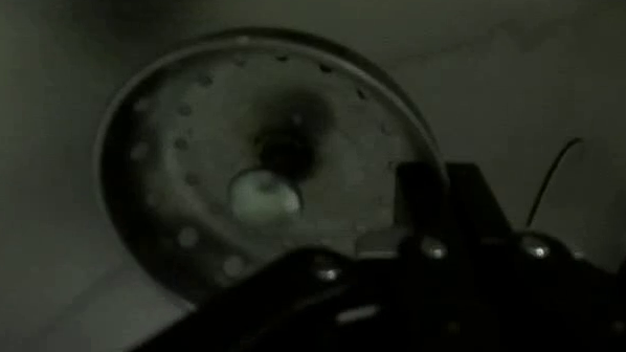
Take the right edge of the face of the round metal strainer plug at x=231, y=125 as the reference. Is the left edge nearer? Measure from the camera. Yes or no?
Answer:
no
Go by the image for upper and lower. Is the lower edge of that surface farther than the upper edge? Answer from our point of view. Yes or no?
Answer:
yes
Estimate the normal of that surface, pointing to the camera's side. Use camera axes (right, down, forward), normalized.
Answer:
x=-0.14, y=0.40, z=-0.91
